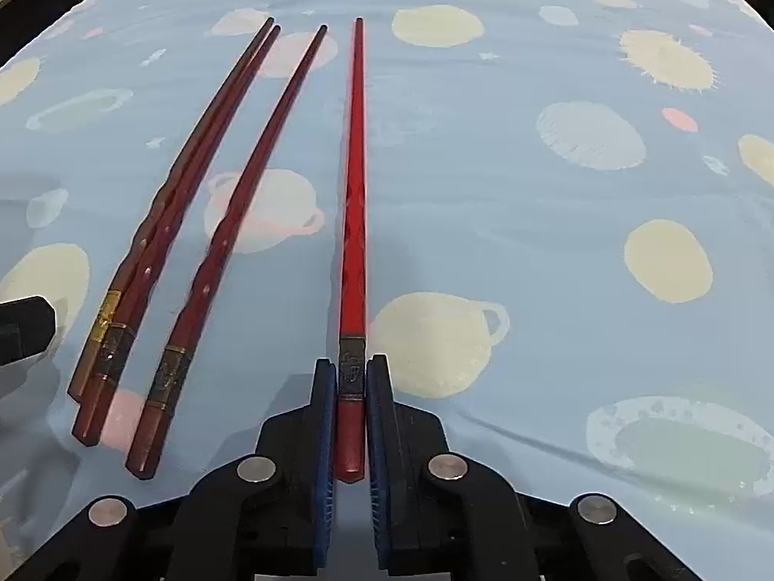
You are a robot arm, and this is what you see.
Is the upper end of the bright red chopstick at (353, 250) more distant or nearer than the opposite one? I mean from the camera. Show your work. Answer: Ends: upper (358, 18); lower (349, 482)
Axis, lower to upper (right, down, forward): [-0.03, -0.82, 0.57]
Result: More distant
